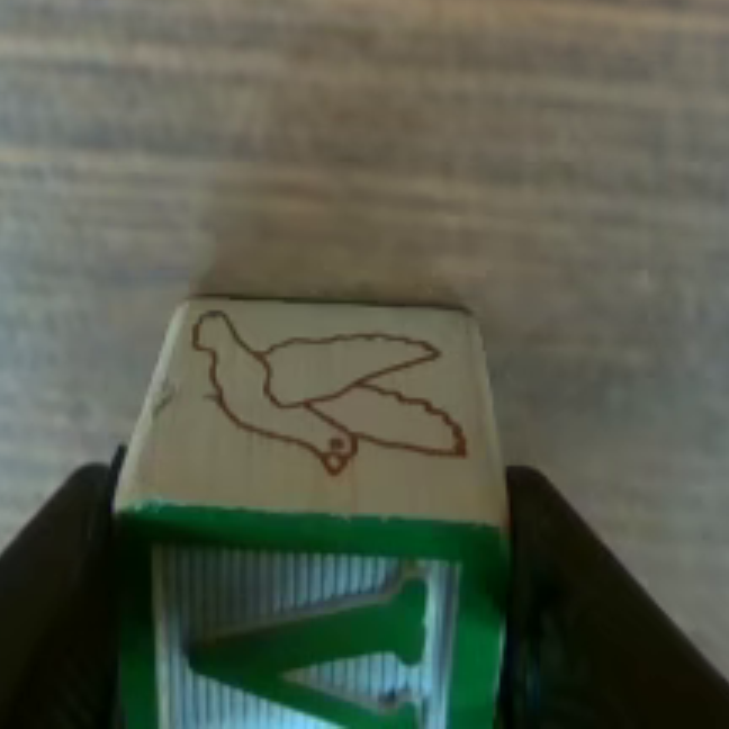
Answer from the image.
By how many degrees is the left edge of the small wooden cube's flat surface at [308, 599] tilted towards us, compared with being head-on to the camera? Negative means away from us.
-6

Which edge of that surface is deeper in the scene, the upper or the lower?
the lower edge

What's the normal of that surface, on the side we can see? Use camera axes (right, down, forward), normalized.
x=-0.03, y=0.47, z=-0.88

